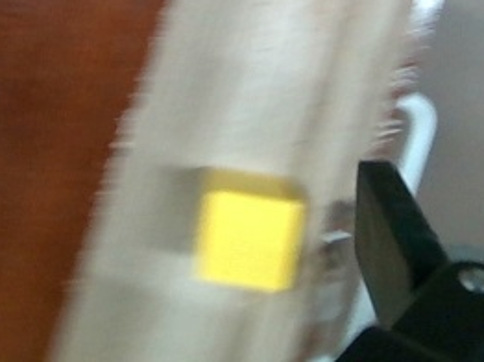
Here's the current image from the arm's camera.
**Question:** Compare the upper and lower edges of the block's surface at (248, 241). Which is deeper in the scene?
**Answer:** the lower edge

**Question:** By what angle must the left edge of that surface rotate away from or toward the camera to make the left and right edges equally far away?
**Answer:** turn it 5° away from the camera

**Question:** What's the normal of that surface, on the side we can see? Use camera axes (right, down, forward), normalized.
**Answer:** x=0.07, y=0.30, z=-0.95

